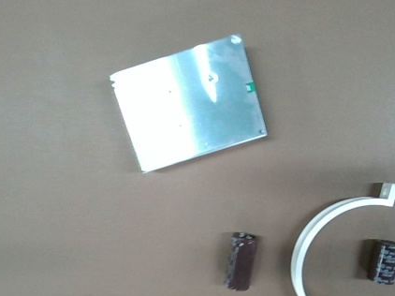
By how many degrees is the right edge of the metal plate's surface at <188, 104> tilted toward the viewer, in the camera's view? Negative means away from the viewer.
3
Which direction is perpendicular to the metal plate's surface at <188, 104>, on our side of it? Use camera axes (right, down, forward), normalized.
x=-0.02, y=0.05, z=-1.00
